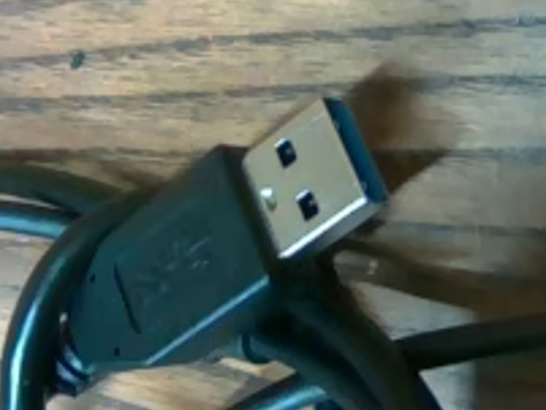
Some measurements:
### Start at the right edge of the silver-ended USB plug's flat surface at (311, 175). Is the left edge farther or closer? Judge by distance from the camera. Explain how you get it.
Normal (right, down, forward): [-0.55, -0.09, -0.83]
Result: farther

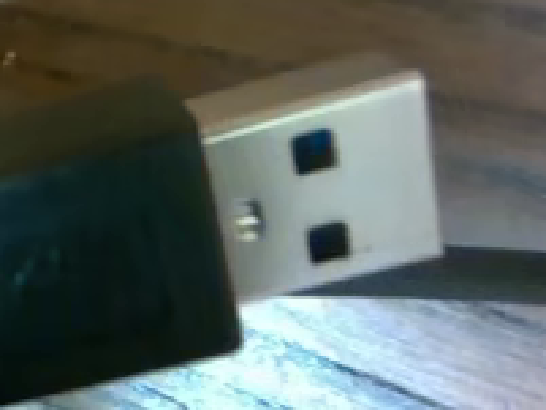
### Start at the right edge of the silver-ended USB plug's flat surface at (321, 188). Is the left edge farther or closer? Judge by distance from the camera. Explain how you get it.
Normal (right, down, forward): [0.45, 0.40, -0.80]
Result: closer

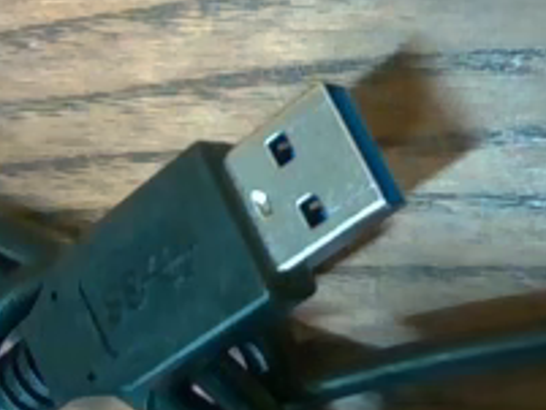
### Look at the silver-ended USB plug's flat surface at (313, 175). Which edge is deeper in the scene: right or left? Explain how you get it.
Normal (right, down, forward): [-0.36, -0.05, -0.93]
Result: left

